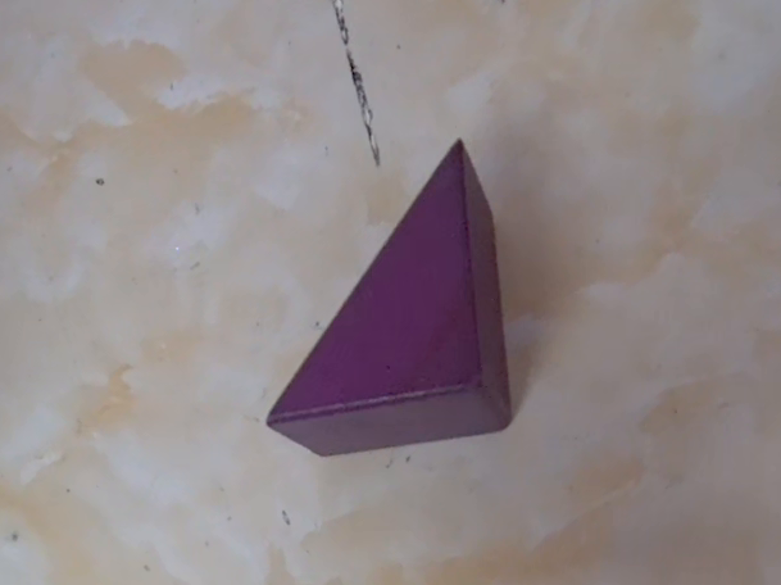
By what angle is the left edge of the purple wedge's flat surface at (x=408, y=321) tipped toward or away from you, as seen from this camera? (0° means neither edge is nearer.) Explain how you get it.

Normal (right, down, forward): [-0.30, -0.38, -0.88]
Result: Away by 17°.

